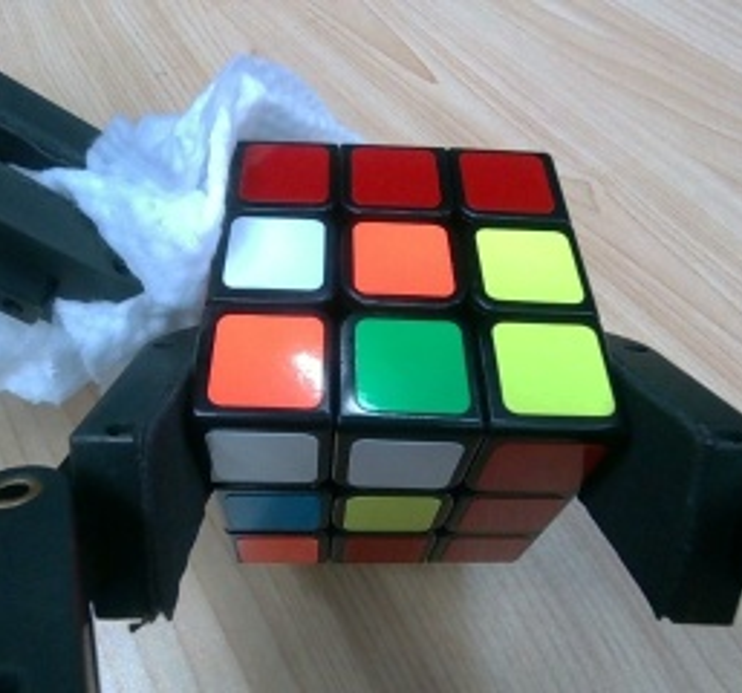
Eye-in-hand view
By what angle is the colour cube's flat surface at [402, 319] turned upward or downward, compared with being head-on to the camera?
32° upward
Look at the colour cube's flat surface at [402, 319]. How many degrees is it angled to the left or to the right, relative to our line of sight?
10° to the right
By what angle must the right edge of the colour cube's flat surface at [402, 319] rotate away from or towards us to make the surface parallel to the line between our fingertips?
turn it 2° towards us
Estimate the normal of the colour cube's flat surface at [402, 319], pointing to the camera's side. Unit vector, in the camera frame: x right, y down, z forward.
(0.11, -0.48, -0.87)
